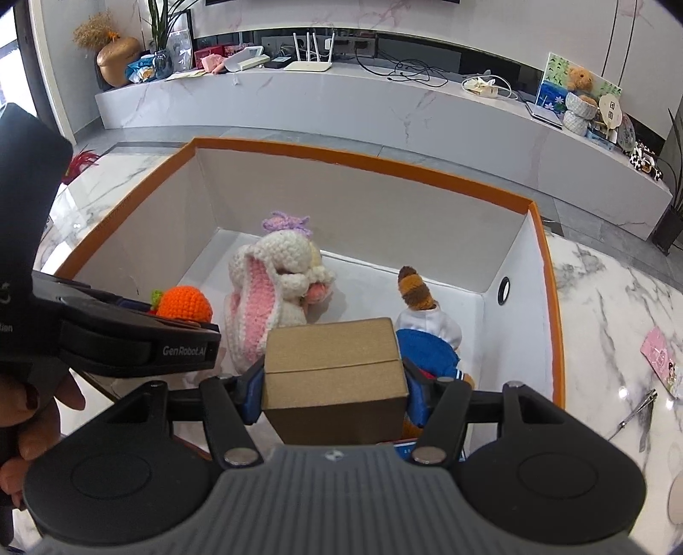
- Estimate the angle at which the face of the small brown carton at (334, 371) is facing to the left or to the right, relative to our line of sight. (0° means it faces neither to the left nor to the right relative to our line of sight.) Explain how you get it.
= Normal (right, down, forward): (-0.10, -0.70, -0.71)
Result: 8 degrees to the left
